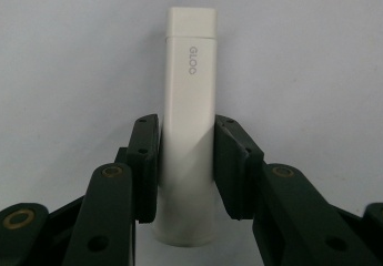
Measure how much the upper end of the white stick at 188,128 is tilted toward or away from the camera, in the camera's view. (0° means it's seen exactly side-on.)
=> Away by 4°.
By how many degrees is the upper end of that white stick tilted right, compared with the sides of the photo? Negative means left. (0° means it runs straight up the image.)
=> 1
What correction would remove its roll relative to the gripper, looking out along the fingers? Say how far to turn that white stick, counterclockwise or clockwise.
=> Turn it counterclockwise by 1°.
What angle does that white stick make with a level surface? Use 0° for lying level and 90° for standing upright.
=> 3°.
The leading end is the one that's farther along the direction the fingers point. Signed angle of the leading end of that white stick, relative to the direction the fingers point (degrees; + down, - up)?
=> -70
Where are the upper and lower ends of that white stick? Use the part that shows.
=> 191,8 and 185,246
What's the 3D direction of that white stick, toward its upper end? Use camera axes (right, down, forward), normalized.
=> x=0.02, y=-1.00, z=0.04
